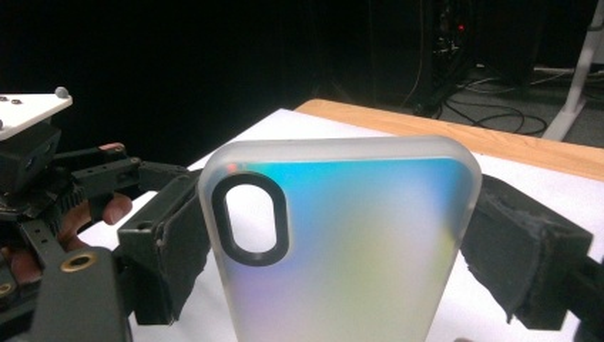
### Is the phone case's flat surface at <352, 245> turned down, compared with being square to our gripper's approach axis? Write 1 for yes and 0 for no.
1

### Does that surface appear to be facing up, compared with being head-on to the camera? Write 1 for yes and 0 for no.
0

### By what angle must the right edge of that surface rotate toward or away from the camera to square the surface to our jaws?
turn it 1 degree toward the camera

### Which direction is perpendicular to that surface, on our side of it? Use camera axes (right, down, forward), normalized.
[0.02, 0.47, -0.88]

